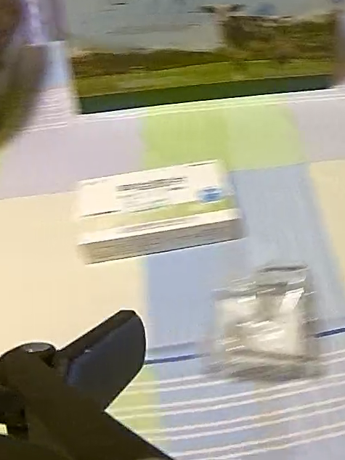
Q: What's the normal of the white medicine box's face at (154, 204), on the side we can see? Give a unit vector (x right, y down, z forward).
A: [-0.09, -0.65, -0.75]
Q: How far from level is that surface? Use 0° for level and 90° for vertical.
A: 1 degree
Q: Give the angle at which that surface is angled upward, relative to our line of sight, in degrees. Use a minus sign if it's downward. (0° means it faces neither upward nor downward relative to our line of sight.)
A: 43
